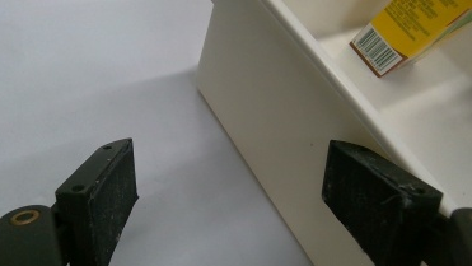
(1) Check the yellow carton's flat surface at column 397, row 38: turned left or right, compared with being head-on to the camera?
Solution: left
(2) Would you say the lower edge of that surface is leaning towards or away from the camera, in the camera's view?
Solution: away
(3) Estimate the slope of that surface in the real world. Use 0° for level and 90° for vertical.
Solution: 82 degrees
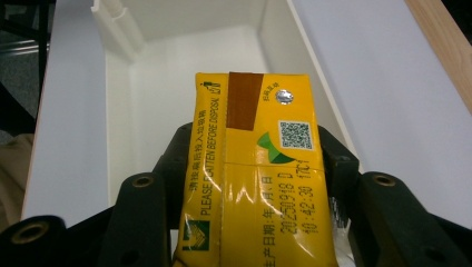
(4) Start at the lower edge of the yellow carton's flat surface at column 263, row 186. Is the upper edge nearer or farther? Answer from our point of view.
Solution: farther
